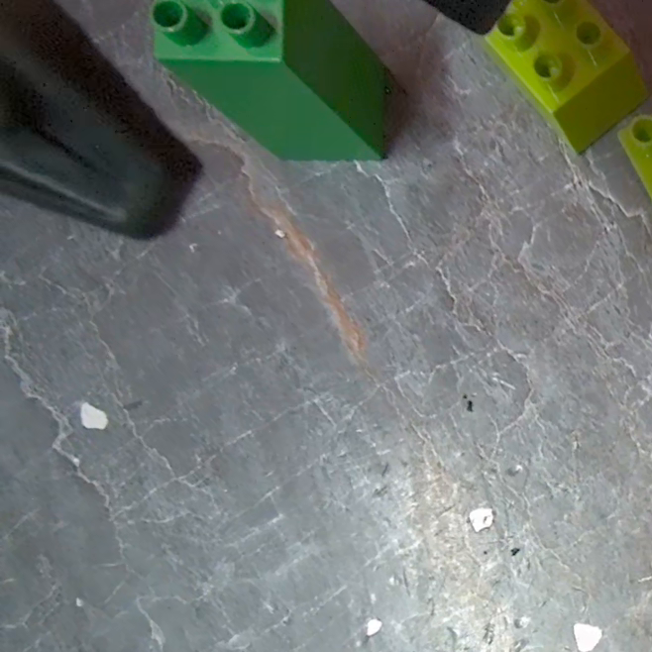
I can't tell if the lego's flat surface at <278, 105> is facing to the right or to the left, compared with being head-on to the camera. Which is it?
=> To the left
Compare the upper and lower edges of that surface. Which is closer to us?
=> The upper edge
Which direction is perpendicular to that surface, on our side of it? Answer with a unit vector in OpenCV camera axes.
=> (-0.09, 0.93, -0.35)
